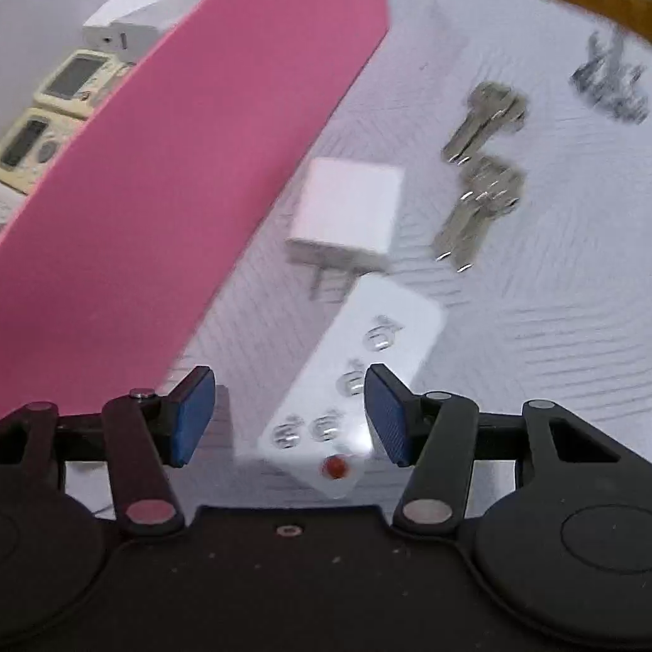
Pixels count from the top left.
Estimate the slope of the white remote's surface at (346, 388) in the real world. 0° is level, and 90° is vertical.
1 degree
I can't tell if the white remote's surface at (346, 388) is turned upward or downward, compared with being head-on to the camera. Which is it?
Up
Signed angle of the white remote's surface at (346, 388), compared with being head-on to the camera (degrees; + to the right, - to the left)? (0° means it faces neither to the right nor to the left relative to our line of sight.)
-4
